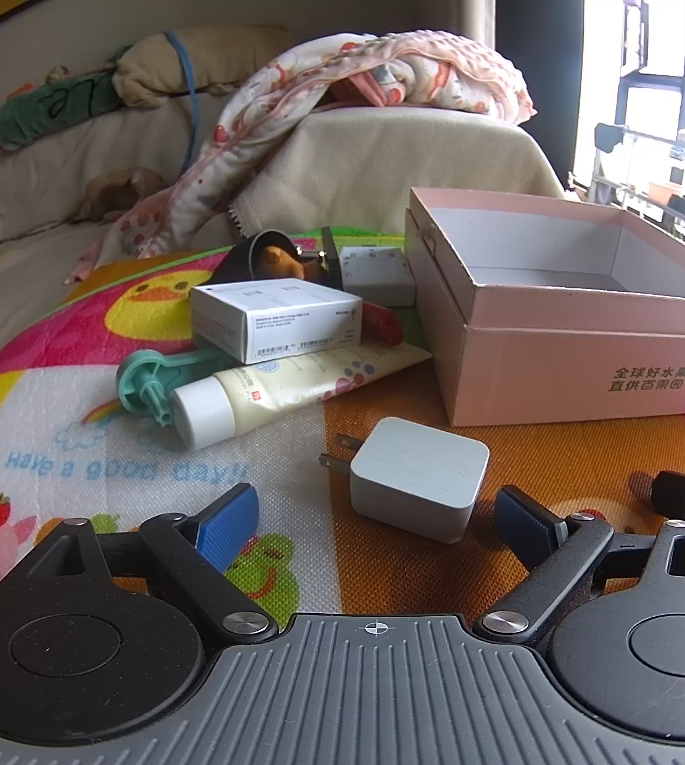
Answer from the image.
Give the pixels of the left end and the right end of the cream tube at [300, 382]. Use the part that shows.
[174, 422] and [427, 343]

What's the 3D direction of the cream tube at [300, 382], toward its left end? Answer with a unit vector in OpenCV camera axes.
[-0.82, 0.26, -0.51]

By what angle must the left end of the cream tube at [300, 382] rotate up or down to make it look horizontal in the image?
Turn it up by 17°

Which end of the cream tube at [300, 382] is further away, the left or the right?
The right end

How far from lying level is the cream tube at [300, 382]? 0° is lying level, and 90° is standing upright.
5°

